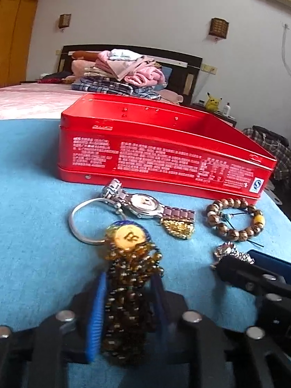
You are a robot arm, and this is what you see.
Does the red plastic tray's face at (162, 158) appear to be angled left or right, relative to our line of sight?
Right.

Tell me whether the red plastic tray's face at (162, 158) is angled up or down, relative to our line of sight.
Down.

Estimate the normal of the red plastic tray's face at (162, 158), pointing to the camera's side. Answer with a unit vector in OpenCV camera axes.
x=0.12, y=0.53, z=-0.84

